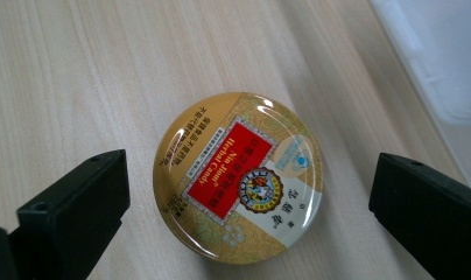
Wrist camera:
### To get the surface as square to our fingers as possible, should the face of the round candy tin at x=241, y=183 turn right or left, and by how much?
turn it right by 4°

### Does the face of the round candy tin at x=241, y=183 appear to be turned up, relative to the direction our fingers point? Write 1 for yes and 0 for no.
1

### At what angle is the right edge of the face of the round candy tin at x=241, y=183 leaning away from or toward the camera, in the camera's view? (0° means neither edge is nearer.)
away from the camera by 1°

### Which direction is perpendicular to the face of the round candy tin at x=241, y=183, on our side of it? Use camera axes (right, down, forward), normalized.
x=0.00, y=-0.18, z=-0.98

